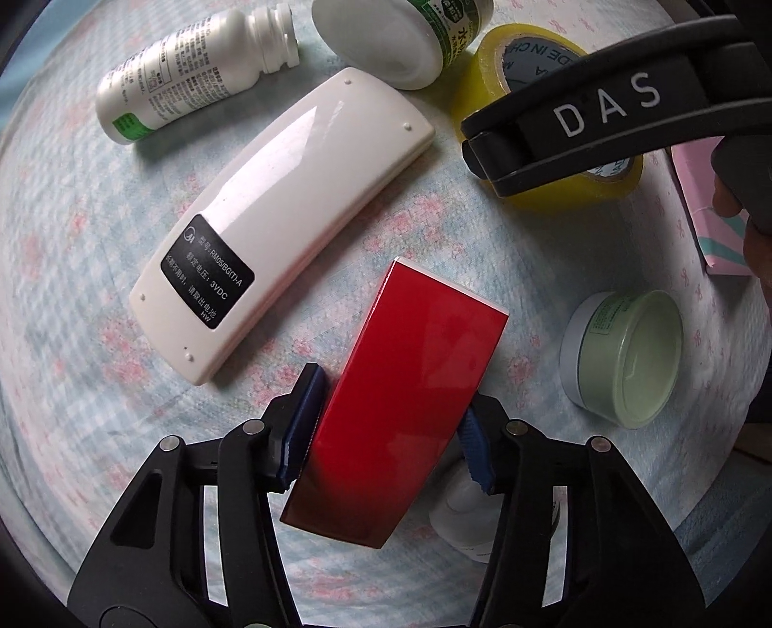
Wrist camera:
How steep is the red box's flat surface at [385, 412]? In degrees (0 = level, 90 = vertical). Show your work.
Normal (right, down, forward): (0.11, 0.03, -0.99)
Up: (0.08, 0.08, -0.99)
Result: 3 degrees
